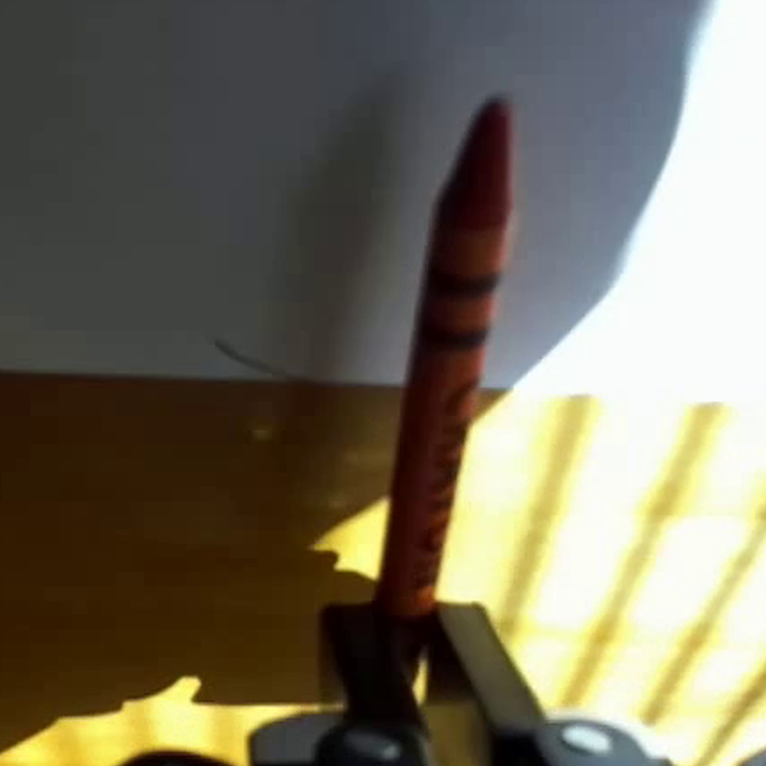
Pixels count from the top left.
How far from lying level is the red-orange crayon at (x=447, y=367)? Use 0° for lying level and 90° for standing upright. 13 deg
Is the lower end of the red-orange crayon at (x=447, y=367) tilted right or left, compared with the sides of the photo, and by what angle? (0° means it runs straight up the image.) 10 deg left
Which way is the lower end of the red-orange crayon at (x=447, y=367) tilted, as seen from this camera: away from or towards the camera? away
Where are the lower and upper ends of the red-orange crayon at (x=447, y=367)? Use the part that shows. (x=404, y=619) and (x=493, y=99)
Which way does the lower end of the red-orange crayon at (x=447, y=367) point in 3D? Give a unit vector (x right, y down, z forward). [-0.10, 0.80, 0.59]
